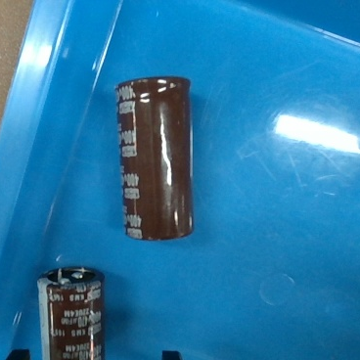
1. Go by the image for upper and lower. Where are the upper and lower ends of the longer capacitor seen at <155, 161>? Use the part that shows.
<153, 77> and <157, 239>
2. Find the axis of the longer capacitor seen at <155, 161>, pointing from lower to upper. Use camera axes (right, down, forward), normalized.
[-0.02, -1.00, -0.09]
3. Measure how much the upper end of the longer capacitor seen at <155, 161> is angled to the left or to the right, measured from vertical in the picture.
1 degree to the left.
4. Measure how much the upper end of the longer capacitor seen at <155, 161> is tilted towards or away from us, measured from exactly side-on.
3 degrees towards us.
